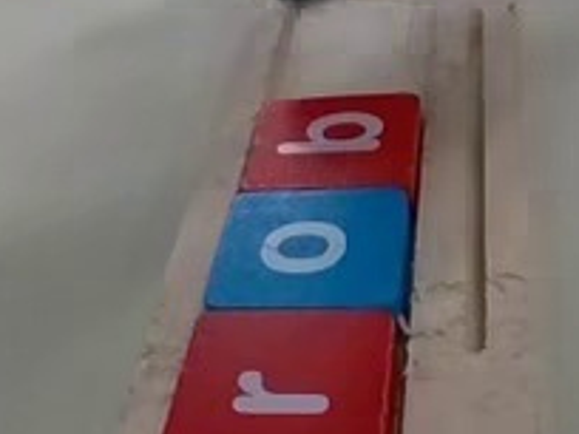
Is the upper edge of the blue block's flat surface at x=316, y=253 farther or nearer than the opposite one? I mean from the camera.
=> Farther.
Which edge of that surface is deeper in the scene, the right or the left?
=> The left edge.
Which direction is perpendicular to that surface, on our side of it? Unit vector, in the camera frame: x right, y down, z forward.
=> (-0.16, -0.81, -0.57)
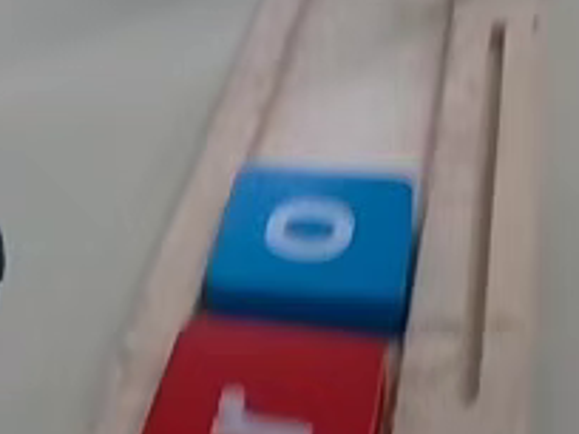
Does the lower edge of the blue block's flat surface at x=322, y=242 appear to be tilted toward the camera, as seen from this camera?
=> Yes.
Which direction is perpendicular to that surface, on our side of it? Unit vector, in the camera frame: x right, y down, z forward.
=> (-0.05, -0.77, -0.64)
